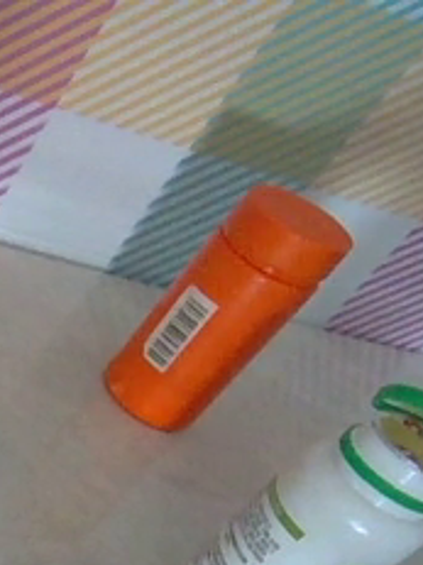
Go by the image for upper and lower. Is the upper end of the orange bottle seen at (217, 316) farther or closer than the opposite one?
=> Closer.
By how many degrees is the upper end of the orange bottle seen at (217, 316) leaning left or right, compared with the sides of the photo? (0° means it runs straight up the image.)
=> Right by 38°.
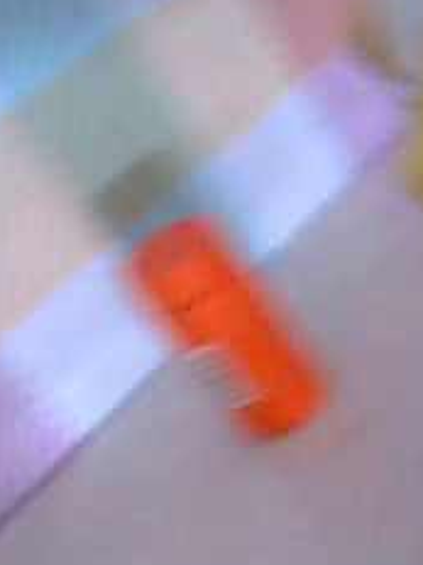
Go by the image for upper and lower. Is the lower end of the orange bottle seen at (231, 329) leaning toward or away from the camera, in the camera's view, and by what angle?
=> Away from the camera by 27°.
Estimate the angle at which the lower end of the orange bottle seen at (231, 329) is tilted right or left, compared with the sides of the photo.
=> Right by 37°.
